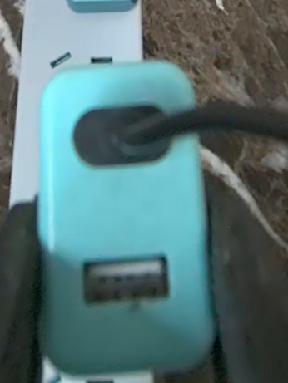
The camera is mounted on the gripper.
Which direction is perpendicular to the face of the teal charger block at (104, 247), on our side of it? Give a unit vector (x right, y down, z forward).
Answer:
x=0.03, y=0.13, z=-0.99
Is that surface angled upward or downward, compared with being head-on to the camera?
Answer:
downward
